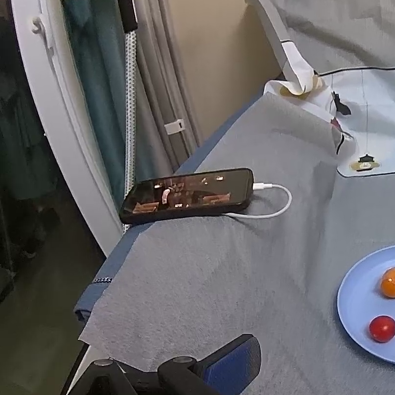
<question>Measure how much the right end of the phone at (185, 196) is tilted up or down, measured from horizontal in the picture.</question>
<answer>7° up.</answer>
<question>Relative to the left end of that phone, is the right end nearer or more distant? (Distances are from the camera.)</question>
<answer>Nearer.</answer>
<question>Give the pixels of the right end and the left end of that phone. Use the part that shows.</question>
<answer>(254, 188) and (118, 206)</answer>
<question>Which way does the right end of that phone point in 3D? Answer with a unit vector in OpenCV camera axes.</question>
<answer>(0.96, -0.10, -0.26)</answer>
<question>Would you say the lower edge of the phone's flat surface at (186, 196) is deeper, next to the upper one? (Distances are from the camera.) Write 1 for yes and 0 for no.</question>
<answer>0</answer>
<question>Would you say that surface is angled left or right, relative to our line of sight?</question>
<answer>Left.</answer>
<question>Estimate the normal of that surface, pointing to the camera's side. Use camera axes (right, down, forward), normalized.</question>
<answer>(-0.23, -0.82, -0.53)</answer>
